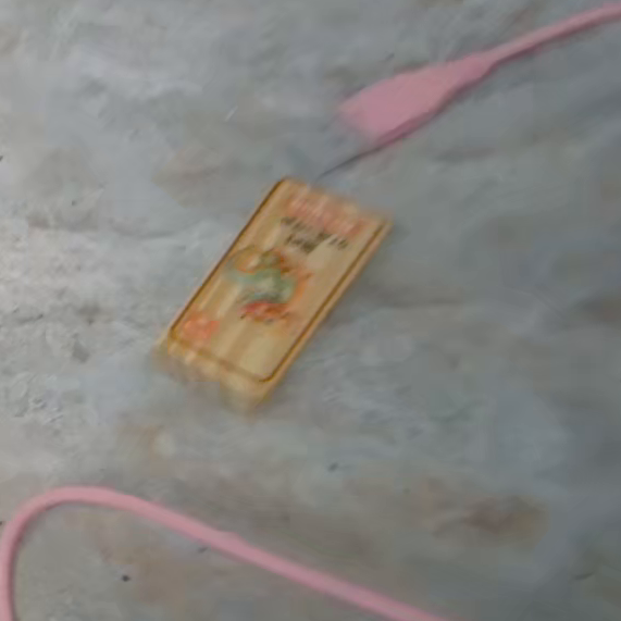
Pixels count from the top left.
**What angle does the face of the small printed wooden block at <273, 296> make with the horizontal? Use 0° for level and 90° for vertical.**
0°

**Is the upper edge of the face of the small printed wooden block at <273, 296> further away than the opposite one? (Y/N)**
Y

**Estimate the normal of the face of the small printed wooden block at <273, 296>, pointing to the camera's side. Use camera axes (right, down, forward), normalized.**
(0.34, -0.38, -0.86)

